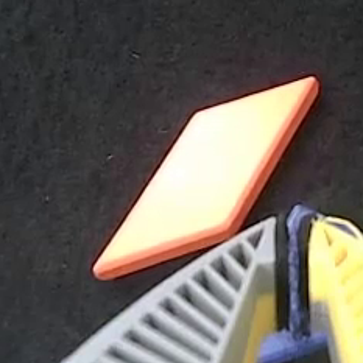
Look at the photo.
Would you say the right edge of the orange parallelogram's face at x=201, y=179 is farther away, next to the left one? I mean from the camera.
No.

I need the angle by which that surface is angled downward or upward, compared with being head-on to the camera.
Up by 24°.

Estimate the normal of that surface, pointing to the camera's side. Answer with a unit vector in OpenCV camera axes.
[-0.33, -0.39, -0.86]

